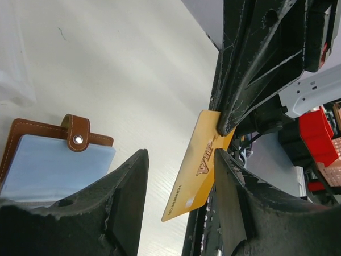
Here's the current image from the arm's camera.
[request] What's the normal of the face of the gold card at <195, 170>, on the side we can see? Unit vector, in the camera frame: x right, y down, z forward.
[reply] (0.61, 0.35, -0.71)
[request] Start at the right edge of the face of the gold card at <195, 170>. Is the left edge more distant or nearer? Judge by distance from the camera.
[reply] nearer
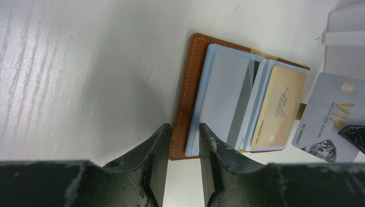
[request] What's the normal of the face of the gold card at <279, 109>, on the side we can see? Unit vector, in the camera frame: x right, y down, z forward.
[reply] (0.43, 0.25, -0.87)
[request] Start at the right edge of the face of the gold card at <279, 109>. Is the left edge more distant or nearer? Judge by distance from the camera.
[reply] nearer
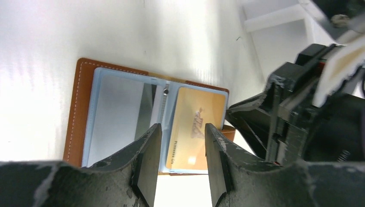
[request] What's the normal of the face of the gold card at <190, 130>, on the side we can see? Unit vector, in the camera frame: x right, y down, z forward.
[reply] (0.36, 0.15, -0.92)
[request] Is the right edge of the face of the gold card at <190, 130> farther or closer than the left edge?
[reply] farther
